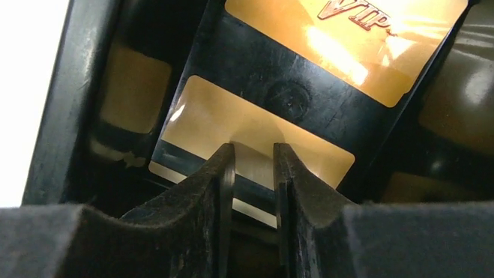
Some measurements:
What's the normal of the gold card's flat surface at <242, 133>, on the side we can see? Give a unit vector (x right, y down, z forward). (-0.07, 0.32, -0.94)
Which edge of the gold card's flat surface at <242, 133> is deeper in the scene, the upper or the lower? Lower
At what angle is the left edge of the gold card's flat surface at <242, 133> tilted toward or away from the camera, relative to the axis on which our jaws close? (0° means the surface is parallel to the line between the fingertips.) Away by 1°
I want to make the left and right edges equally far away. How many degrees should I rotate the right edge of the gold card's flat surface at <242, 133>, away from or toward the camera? Turn it away from the camera by 5°
